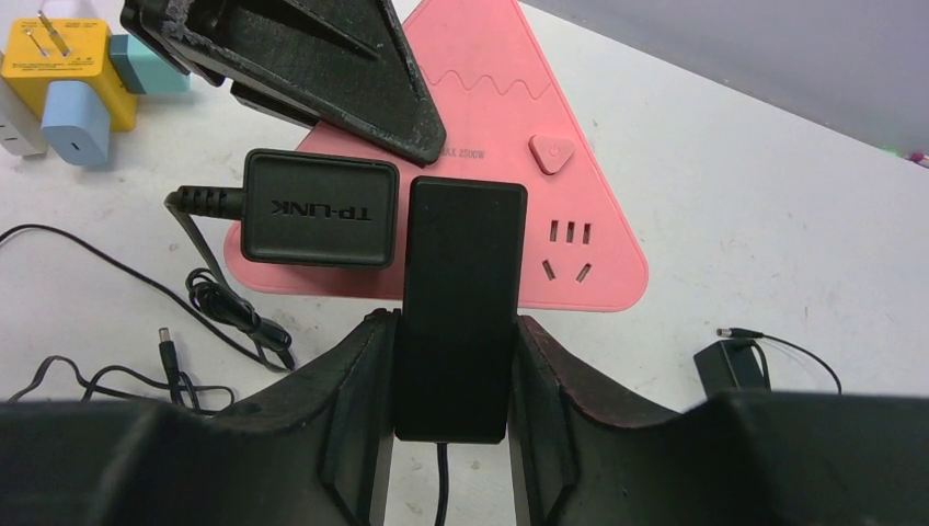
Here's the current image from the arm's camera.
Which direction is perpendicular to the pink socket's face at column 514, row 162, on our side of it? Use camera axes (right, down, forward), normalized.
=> (0.19, 0.06, -0.98)
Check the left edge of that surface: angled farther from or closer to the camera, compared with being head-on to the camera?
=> Closer.
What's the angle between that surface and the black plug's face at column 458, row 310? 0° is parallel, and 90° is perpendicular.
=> 9 degrees.
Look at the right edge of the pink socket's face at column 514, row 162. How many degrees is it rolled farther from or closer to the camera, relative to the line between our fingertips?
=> Farther by 10 degrees.
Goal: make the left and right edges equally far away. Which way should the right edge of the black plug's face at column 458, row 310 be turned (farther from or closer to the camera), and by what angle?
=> Turn it closer to the camera by 2 degrees.
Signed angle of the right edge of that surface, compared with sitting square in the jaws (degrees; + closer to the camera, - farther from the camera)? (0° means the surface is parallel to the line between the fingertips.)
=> -2
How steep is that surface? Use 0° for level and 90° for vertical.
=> 38 degrees.
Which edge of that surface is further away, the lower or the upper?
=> Lower.
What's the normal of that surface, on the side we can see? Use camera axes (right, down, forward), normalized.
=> (0.05, 0.12, -0.99)
